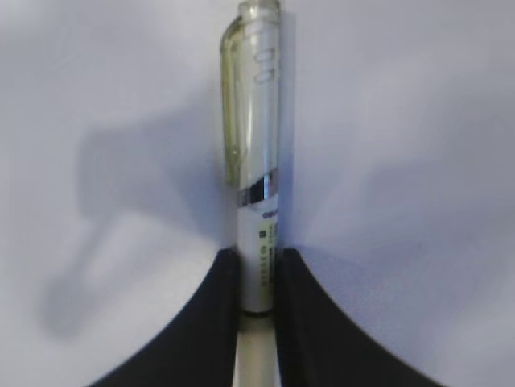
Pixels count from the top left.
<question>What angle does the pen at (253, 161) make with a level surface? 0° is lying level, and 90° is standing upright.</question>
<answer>2 deg.</answer>
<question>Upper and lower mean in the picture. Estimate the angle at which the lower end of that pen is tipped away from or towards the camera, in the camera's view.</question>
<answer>Away by 8 deg.</answer>
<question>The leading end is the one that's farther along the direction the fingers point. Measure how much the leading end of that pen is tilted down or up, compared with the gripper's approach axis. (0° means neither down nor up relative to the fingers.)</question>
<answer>Up by 75 deg.</answer>
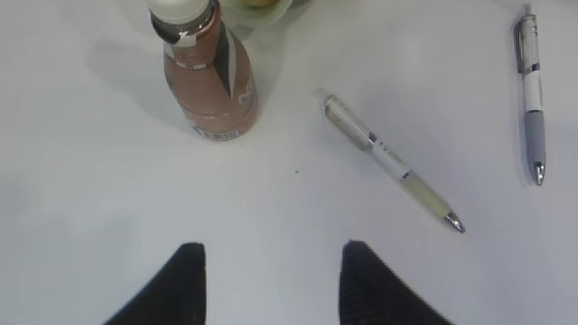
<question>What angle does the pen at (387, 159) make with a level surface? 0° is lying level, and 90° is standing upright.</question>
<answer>0 deg.</answer>
